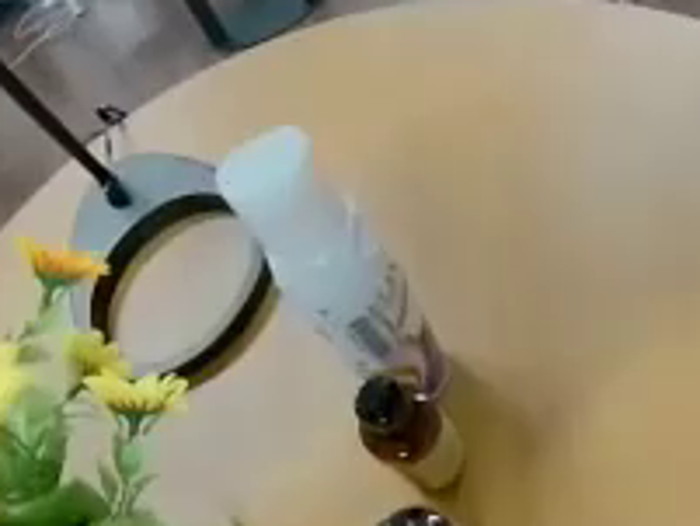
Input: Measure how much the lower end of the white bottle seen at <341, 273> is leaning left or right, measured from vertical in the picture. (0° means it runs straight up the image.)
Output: right by 38 degrees
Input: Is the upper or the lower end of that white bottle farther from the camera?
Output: lower
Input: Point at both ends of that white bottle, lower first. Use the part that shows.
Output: <435, 393> and <241, 145>
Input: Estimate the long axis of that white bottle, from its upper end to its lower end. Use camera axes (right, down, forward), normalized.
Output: (0.47, 0.63, 0.62)
